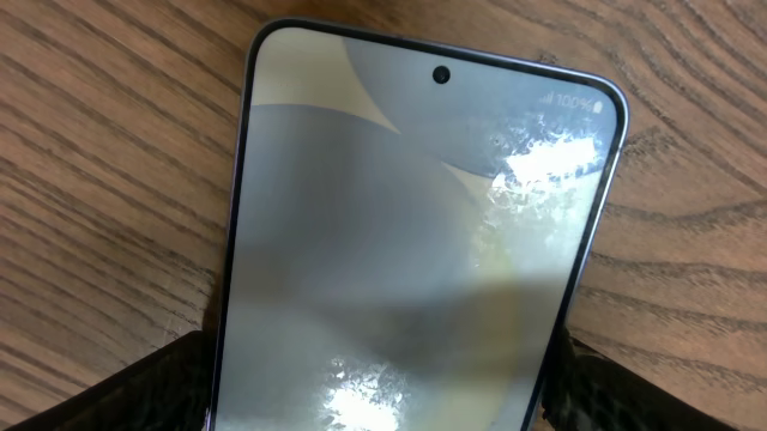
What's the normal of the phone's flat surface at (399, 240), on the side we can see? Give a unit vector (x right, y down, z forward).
(-0.01, 0.18, -0.98)
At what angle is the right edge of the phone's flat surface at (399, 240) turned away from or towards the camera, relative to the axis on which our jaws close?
0°
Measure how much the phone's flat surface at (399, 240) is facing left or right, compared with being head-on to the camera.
2° right
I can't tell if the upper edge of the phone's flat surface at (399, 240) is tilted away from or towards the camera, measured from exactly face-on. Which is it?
Towards
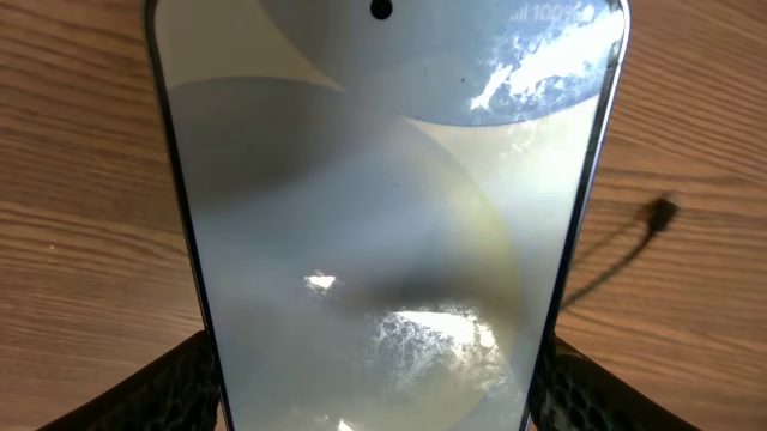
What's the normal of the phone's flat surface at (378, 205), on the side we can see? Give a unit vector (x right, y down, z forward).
(-0.04, 0.41, -0.91)
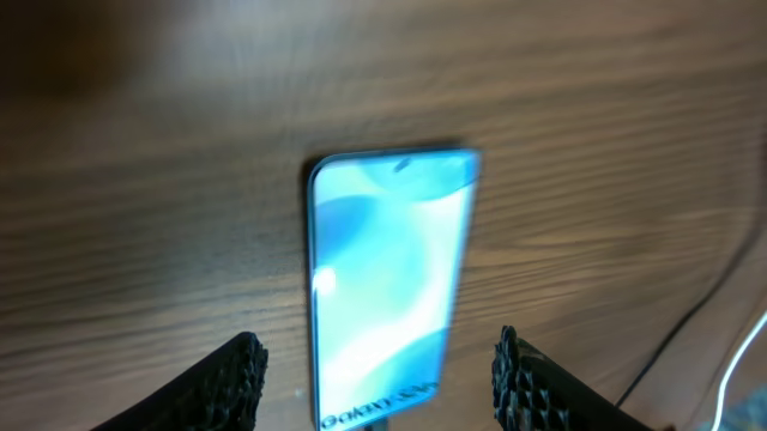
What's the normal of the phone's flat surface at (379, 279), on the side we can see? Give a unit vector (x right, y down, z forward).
(0.42, 0.43, -0.80)
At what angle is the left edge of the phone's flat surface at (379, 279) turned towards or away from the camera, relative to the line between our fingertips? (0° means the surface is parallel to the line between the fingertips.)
25° towards
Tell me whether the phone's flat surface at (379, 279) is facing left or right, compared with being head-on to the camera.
Right
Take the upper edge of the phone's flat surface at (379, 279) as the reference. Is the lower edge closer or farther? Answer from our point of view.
Farther
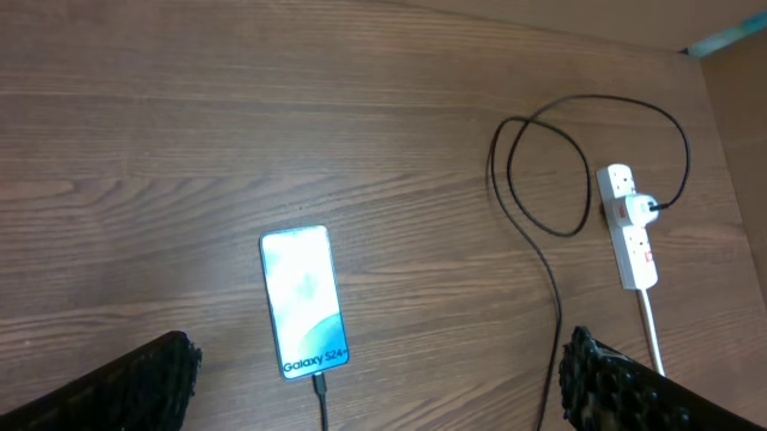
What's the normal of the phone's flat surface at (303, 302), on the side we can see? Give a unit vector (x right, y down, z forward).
(0.37, -0.18, -0.91)
